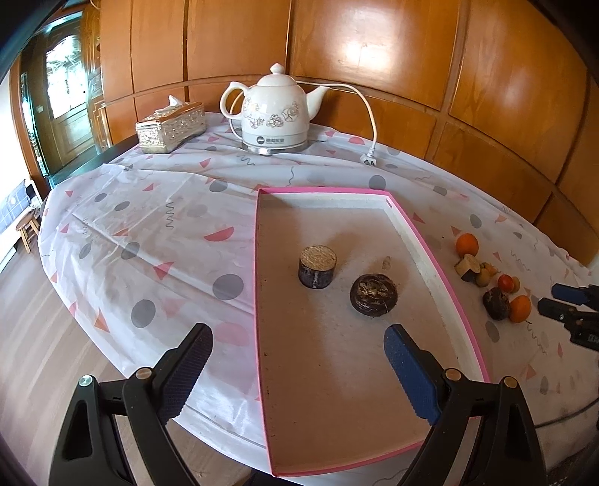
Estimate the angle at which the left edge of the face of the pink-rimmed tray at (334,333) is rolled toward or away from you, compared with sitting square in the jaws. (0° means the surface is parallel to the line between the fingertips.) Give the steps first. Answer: Normal (right, down, forward): (0.08, -0.71, -0.70)
Line between the fingertips: (1.00, 0.01, 0.02)
Result: toward by 3 degrees
